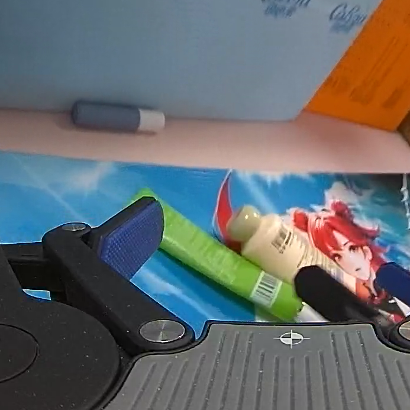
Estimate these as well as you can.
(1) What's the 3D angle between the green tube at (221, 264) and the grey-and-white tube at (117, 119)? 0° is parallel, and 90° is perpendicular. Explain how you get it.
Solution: Ends: right (298, 314); left (147, 210)
Axis, left to right (right, down, forward): x=0.80, y=0.56, z=-0.19
Other ends: right (165, 123); left (70, 114)
Other axis, left to right: x=0.85, y=-0.04, z=0.53
Result: 56 deg
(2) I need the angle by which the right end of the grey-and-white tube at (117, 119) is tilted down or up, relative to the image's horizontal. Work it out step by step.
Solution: Ends: right (165, 123); left (70, 114)
Result: down by 6 deg
